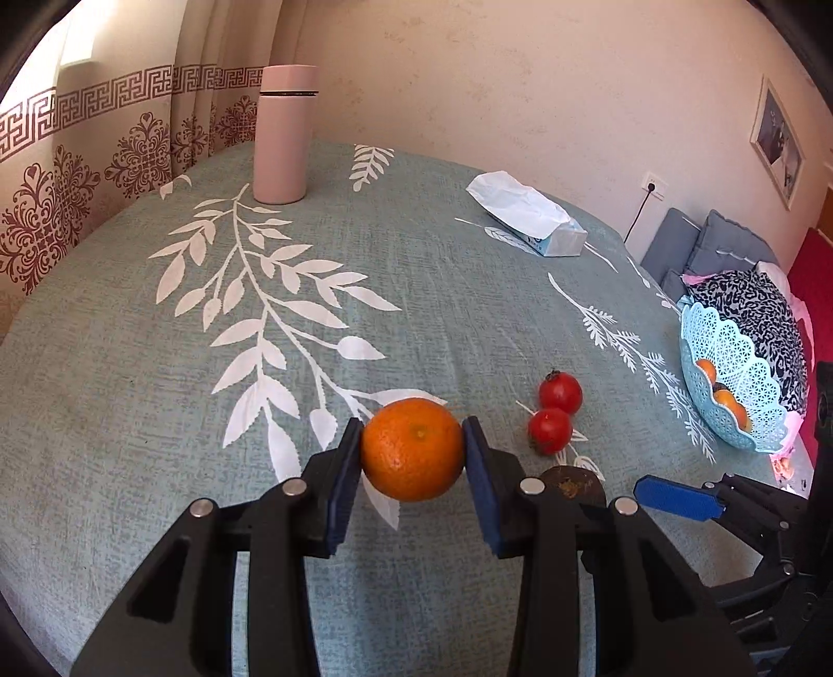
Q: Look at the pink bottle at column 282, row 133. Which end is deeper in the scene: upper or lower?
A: the lower end
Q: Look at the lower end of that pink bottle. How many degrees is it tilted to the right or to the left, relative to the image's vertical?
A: 6° to the left
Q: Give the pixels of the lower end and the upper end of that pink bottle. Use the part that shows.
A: column 277, row 204 and column 293, row 64
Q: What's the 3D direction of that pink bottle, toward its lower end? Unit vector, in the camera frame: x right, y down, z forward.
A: x=-0.25, y=0.69, z=0.68
